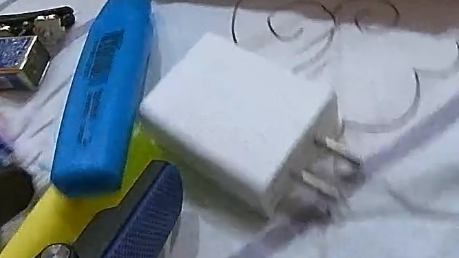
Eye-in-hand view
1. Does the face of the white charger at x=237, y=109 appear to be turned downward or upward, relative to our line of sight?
upward
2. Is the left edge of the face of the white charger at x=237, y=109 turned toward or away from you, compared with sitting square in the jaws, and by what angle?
2 degrees away from me
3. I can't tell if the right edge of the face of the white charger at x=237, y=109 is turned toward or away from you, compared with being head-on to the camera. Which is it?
toward me
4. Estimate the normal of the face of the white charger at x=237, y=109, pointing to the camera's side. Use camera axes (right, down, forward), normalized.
(-0.23, -0.48, -0.85)
